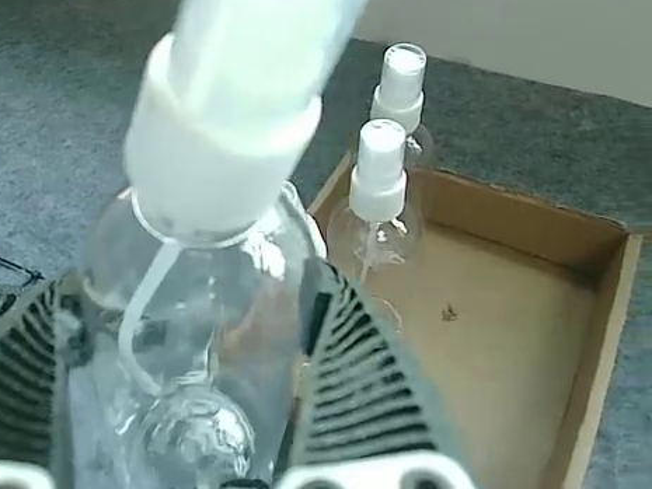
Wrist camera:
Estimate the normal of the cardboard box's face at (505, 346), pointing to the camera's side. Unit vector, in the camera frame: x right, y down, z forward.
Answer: (-0.04, -0.62, -0.78)
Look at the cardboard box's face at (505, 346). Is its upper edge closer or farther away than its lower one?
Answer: farther away
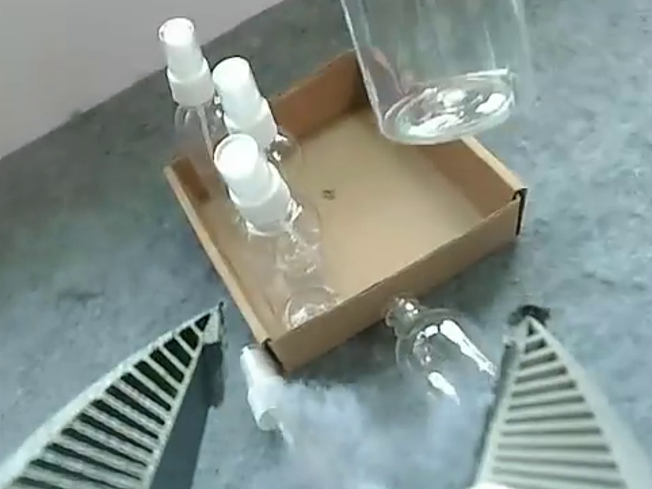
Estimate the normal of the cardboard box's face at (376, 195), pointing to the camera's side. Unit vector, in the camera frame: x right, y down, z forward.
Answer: (-0.19, -0.51, -0.84)
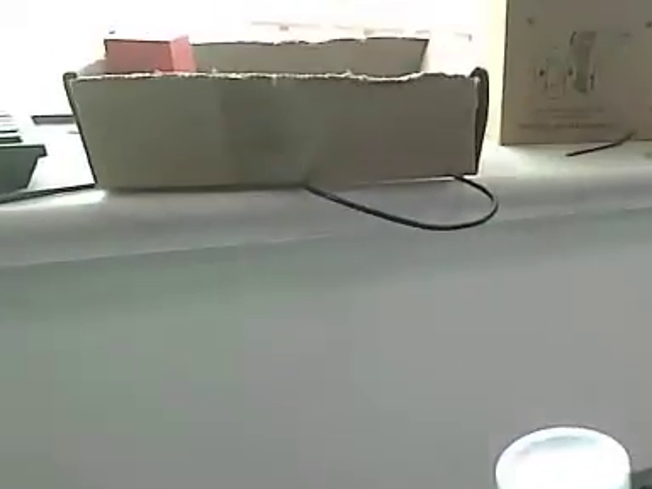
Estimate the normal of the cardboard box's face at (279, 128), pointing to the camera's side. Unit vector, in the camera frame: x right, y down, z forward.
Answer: (0.05, 0.48, -0.87)
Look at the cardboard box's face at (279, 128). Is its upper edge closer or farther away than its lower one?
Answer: closer
